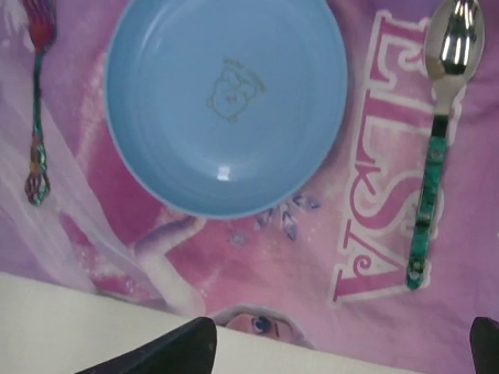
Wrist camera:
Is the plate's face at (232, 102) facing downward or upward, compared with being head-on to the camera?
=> Up
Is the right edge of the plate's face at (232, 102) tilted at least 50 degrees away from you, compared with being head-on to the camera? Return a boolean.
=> False
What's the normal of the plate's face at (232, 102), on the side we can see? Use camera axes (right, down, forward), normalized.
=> x=-0.41, y=-0.09, z=-0.91
